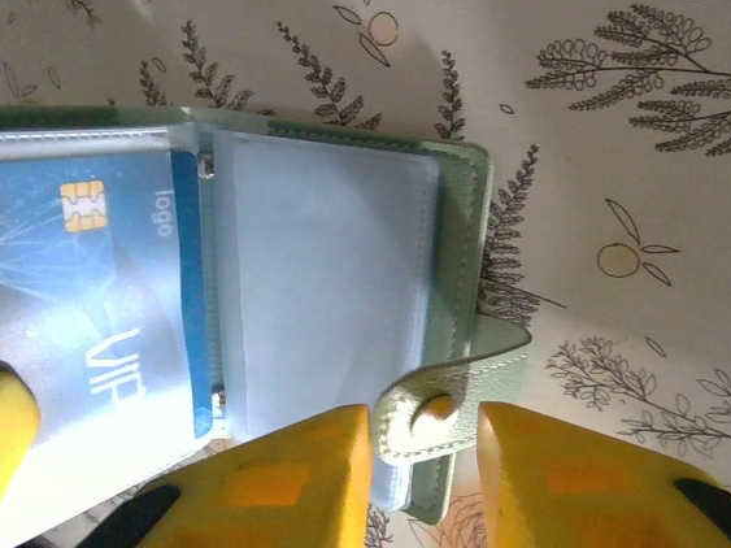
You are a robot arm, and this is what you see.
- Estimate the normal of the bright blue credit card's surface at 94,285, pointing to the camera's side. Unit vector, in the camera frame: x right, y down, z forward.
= (0.74, 0.28, -0.61)
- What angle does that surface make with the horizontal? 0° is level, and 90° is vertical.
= 74°
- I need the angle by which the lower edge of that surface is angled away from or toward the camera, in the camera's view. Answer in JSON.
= {"direction": "away", "degrees": 19}
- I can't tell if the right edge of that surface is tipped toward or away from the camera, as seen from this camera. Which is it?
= away
